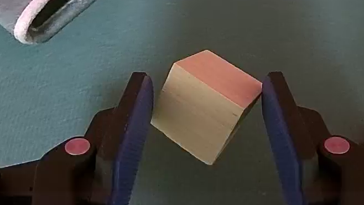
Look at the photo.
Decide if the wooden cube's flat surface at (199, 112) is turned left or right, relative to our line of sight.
Left.
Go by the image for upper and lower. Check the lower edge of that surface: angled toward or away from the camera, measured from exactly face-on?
Away from the camera.
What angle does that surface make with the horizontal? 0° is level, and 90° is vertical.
68°.
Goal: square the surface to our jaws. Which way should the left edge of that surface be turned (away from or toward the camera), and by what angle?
Turn it 30° toward the camera.
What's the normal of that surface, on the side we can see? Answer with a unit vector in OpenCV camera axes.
[-0.56, 0.43, -0.71]
